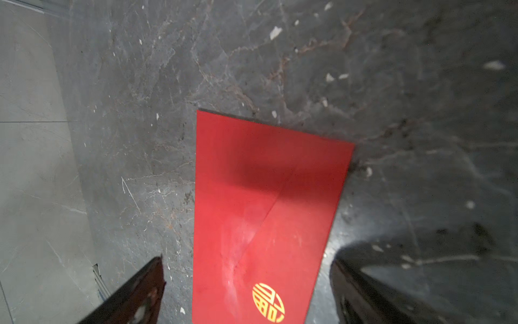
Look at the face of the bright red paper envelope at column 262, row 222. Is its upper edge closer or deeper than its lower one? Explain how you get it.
Normal (right, down, forward): [-0.56, 0.17, -0.81]
Result: Closer.
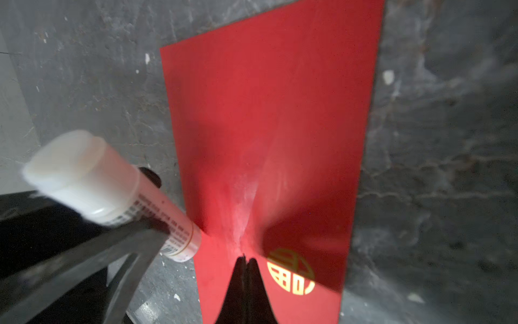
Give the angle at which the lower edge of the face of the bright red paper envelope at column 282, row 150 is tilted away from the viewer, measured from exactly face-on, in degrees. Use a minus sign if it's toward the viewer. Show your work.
Normal (right, down, forward): [-0.50, 0.27, -0.82]
Result: 14
